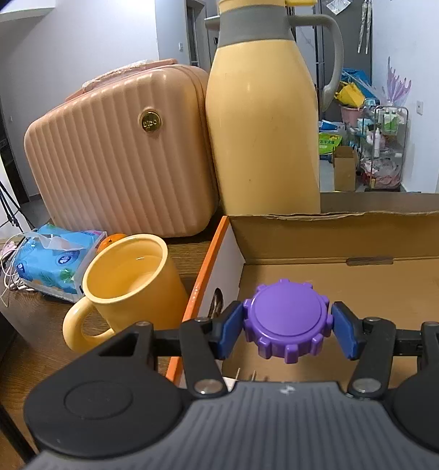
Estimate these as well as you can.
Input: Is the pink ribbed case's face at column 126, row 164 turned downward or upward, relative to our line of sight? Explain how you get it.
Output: Normal (right, down, forward): [-0.18, 0.58, -0.79]
Result: down
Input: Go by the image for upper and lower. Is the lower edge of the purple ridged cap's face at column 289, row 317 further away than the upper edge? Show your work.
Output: Normal (right, down, forward): [-0.15, -0.77, -0.62]
Result: no
